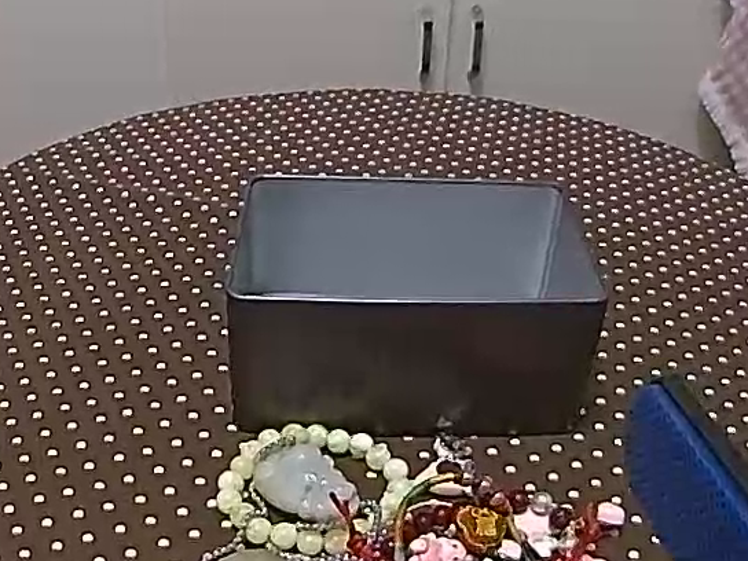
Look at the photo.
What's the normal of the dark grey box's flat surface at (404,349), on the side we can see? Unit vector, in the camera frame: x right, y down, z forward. x=0.03, y=0.57, z=-0.82
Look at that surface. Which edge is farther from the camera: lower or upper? The lower edge
